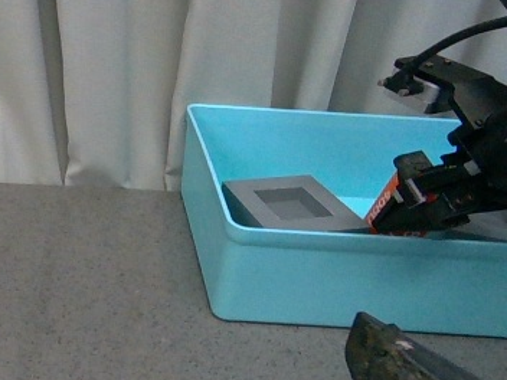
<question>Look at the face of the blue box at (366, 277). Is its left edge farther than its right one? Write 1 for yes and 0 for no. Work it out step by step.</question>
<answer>Normal (right, down, forward): [0.19, 0.60, -0.78]
Result: 0</answer>
